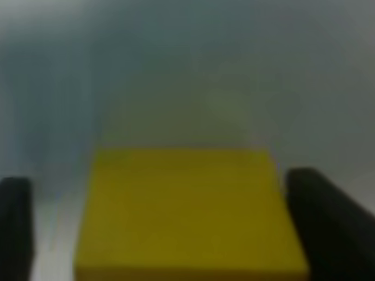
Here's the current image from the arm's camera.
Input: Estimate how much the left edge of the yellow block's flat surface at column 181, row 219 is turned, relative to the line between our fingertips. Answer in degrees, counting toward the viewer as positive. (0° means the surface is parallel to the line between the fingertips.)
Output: -1
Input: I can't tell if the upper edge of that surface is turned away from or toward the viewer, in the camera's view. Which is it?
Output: Away.
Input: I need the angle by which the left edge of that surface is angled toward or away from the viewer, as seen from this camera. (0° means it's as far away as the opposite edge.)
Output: 4° toward.
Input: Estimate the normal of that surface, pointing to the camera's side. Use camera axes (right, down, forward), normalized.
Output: [0.04, -0.87, -0.49]
